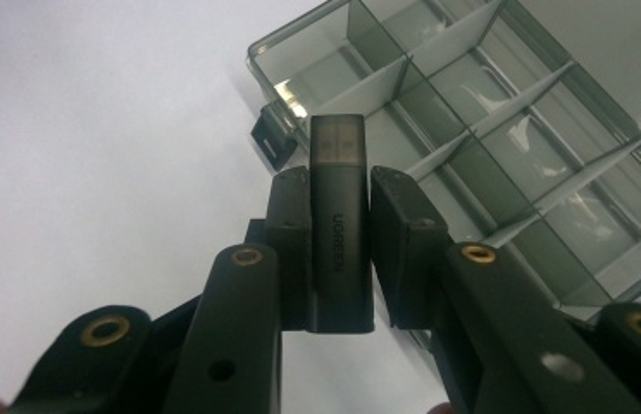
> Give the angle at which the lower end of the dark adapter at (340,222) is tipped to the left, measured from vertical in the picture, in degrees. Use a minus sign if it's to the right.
-1
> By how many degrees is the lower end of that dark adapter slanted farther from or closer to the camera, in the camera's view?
8° closer
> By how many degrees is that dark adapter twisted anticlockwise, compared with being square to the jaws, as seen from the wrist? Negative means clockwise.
0
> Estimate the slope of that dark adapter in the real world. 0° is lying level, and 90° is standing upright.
4°
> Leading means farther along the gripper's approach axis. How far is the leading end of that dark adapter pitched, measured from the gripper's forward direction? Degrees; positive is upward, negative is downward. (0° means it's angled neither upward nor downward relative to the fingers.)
62
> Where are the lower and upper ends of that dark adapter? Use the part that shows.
(342,332) and (339,115)
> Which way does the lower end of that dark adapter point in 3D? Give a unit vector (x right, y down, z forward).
x=0.01, y=0.99, z=-0.17
